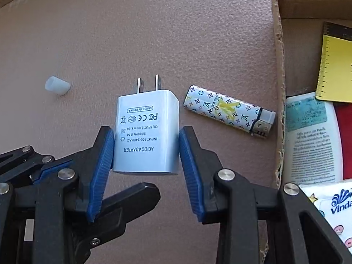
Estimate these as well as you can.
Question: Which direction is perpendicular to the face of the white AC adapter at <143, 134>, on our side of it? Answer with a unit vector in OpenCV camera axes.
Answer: (-0.24, -0.23, -0.94)

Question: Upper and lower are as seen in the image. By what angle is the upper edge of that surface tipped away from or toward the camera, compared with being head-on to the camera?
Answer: 14° away from the camera

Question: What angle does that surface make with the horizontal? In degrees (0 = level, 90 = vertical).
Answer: 7°

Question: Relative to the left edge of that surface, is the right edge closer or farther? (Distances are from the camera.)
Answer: closer

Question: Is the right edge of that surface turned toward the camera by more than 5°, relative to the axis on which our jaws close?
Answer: yes

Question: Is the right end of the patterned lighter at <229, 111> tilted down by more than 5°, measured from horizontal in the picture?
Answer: yes

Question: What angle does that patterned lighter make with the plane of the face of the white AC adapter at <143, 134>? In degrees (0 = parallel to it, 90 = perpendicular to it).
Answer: 2°

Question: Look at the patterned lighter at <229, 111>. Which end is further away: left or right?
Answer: the left end

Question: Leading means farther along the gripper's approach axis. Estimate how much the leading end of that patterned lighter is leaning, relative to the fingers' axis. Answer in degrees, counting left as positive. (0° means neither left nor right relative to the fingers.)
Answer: 53

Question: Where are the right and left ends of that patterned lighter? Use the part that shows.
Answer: <272, 127> and <185, 94>

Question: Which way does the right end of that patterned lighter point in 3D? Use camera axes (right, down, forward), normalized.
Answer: (0.85, 0.40, -0.34)

